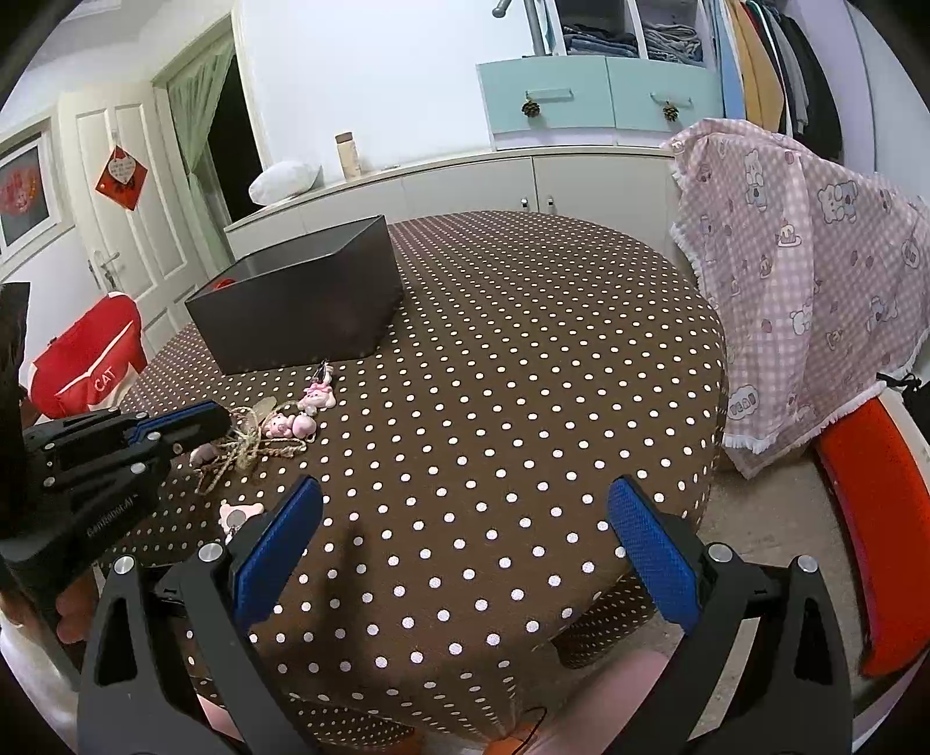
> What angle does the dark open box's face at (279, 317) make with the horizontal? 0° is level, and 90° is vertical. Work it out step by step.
Normal (right, down, forward): (-0.08, 0.63, -0.78)
Up: (-0.17, -0.77, -0.61)
Result: 90 degrees
